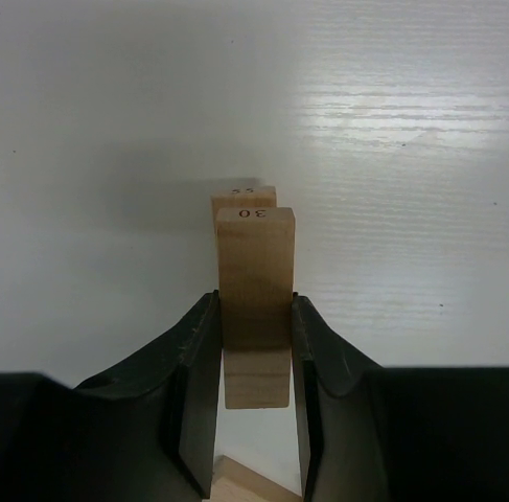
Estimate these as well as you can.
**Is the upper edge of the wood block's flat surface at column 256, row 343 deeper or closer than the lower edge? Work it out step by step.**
Normal (right, down, forward): [-0.01, 0.34, -0.94]
Result: closer

